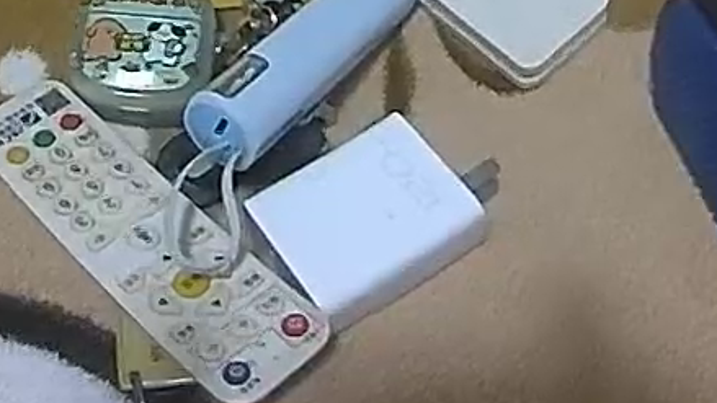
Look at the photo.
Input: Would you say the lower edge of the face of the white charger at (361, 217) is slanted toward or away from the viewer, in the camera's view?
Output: Toward the viewer
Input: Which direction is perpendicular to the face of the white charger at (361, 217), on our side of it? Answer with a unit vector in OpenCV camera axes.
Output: (-0.02, -0.44, -0.90)
